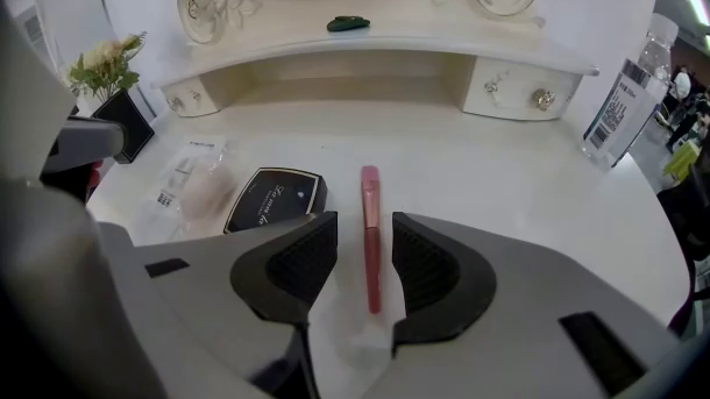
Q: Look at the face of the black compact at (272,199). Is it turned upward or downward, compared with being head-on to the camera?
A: up
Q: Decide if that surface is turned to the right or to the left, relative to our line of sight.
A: left
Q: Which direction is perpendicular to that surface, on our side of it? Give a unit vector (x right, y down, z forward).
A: x=-0.14, y=-0.42, z=-0.90
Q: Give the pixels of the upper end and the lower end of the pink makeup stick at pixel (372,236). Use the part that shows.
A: (370,166) and (373,313)
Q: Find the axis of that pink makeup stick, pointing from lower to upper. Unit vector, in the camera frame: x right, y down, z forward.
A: x=0.04, y=-0.87, z=0.49
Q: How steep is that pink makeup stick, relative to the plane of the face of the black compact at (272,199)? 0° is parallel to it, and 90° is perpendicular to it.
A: 5 degrees
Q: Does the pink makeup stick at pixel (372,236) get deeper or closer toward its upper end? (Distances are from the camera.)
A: deeper
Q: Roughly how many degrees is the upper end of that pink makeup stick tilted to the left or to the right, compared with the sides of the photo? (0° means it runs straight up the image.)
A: left by 1 degree
